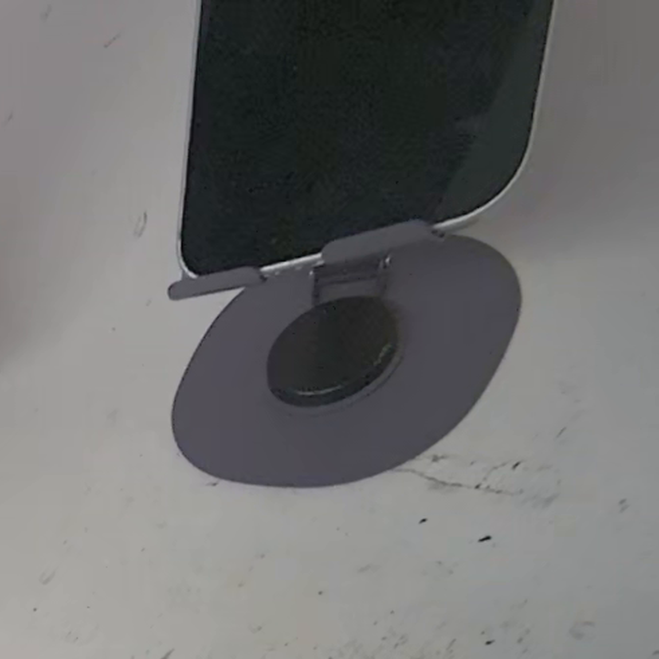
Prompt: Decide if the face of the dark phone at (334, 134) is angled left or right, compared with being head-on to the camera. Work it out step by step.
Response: Normal (right, down, forward): (-0.25, -0.15, -0.96)
Result: Left.

